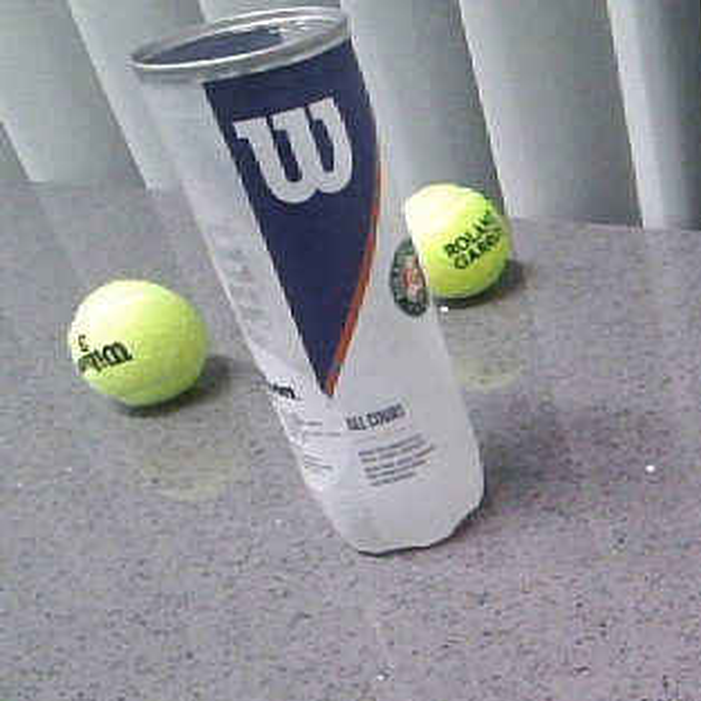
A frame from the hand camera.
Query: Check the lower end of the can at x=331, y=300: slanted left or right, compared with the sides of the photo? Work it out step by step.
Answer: Ends: lower x=429, y=543; upper x=218, y=21
Result: Right.
